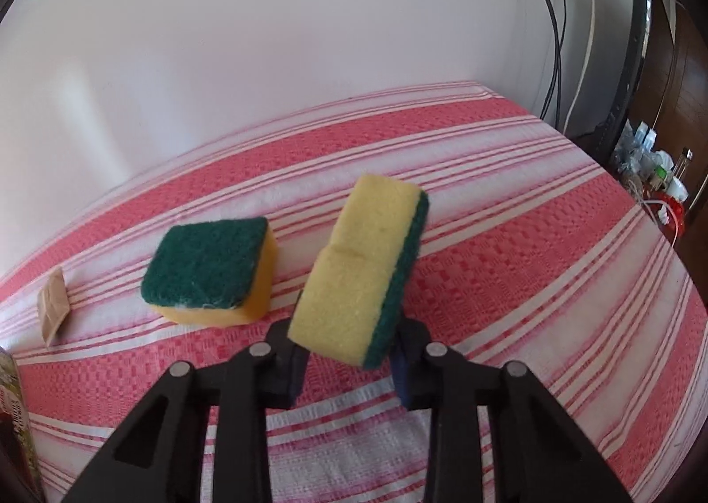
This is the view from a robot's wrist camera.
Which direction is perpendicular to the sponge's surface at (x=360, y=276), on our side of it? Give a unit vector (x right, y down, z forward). [-0.01, -0.29, -0.96]
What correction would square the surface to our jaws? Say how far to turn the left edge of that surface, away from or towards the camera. Turn it towards the camera by 2°
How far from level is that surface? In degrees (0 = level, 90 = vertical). 19°
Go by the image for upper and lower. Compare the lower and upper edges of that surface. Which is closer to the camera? Lower
